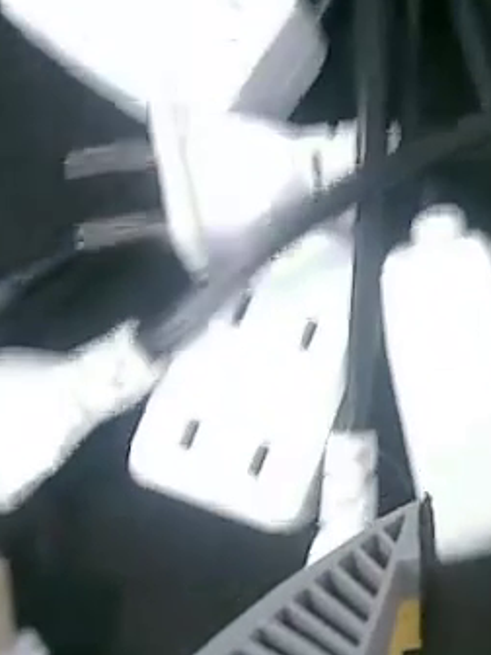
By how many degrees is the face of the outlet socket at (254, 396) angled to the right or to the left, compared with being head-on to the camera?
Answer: To the left by 18 deg
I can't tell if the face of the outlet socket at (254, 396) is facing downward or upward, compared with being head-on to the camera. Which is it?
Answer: Upward
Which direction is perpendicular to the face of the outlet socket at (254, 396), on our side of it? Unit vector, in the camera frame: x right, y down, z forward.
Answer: (-0.32, -0.23, -0.92)
